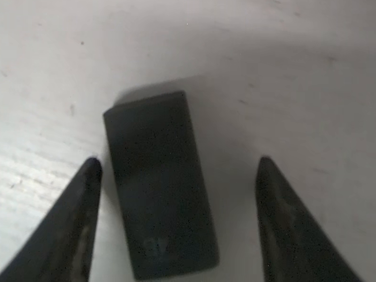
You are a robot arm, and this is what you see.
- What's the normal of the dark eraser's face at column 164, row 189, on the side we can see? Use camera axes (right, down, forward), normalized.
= x=0.02, y=0.30, z=-0.95
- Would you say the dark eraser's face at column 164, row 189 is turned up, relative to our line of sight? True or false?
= False
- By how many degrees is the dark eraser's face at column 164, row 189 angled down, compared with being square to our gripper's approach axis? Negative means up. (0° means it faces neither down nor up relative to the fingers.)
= -32
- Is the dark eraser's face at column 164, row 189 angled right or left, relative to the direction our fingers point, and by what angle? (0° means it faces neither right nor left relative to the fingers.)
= 2° left
